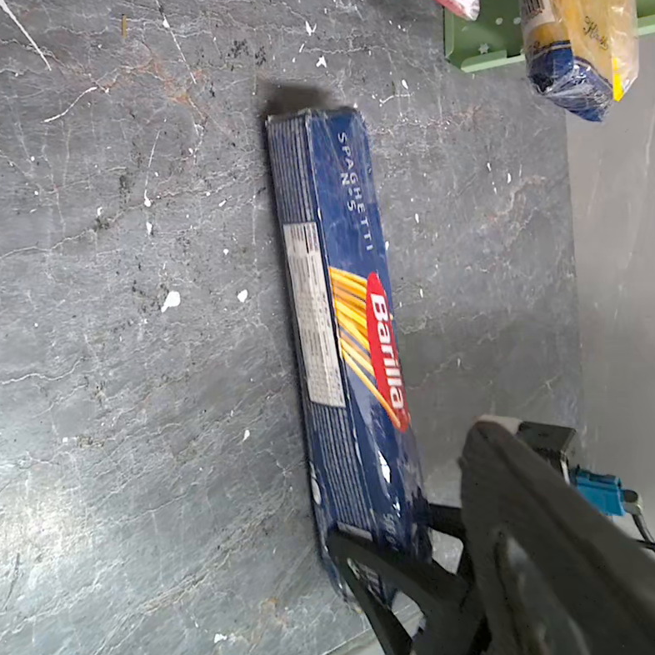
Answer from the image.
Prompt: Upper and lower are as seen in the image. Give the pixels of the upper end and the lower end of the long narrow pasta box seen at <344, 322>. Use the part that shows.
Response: <316, 109> and <378, 590>

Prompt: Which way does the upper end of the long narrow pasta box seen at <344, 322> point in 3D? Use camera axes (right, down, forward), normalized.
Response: x=-0.10, y=-0.98, z=-0.19

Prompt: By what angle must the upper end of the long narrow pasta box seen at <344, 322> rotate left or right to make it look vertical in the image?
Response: Turn it right by 7 degrees.

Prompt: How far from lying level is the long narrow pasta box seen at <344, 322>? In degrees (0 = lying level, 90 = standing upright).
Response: 3 degrees.

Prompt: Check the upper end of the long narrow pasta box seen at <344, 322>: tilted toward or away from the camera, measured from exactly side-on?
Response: Toward the camera.

